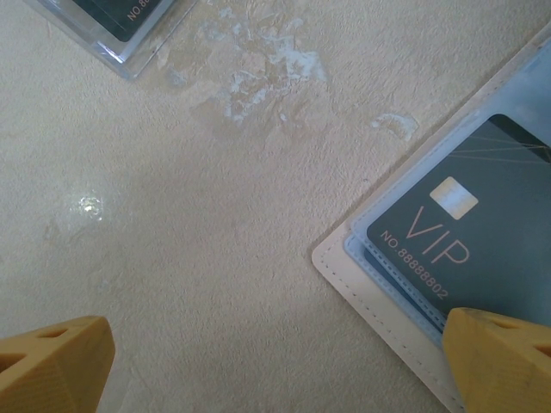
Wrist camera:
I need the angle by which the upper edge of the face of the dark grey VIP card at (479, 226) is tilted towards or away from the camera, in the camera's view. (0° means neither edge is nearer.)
8° away
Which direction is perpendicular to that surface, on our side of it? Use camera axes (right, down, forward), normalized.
(-0.22, -0.18, -0.96)
